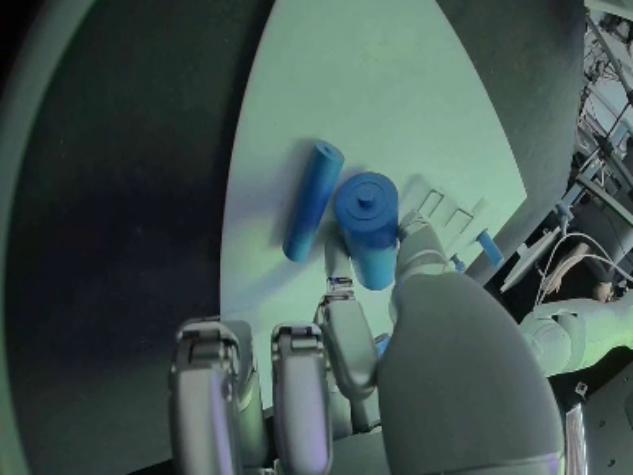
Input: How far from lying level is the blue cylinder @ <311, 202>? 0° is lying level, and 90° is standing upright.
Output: 0°
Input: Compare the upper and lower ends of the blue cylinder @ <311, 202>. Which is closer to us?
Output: Upper
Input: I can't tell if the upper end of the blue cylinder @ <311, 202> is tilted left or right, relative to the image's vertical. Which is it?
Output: Right
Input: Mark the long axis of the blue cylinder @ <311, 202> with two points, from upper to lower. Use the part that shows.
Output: <333, 146> and <291, 259>
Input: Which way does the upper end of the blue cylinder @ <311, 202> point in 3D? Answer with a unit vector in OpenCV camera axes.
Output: [0.36, -0.75, -0.56]
